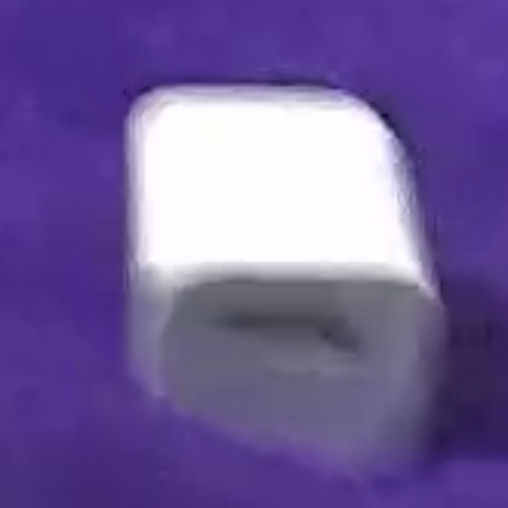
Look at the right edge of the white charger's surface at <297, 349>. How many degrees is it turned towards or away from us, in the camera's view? Away from us by 6 degrees.
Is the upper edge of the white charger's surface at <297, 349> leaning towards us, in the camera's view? Yes.
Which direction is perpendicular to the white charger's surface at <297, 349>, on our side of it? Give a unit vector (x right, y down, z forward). (0.07, 0.55, -0.83)
